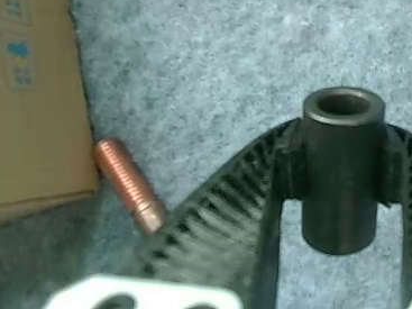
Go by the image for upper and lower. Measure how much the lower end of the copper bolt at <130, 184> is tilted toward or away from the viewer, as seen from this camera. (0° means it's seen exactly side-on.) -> Toward by 22 degrees.
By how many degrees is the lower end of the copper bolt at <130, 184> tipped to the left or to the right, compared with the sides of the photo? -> Right by 32 degrees.
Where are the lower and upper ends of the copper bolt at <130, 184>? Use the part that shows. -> <158, 228> and <102, 139>
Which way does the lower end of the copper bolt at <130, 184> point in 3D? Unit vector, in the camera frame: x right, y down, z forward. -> x=0.54, y=0.76, z=-0.34
